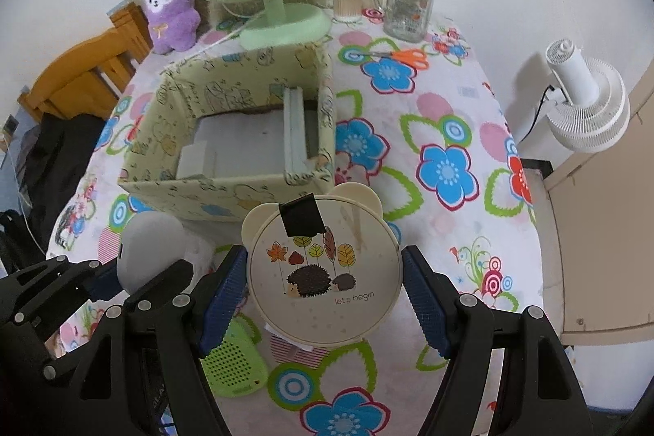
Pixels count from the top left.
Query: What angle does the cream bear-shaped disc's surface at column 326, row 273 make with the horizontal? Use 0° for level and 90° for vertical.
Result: 11 degrees
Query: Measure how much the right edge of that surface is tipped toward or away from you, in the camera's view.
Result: 0 degrees
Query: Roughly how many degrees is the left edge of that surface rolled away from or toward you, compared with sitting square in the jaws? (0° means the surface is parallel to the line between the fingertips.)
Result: 1 degree away from me
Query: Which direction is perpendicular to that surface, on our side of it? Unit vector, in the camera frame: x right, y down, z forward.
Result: (-0.01, -0.11, -0.99)
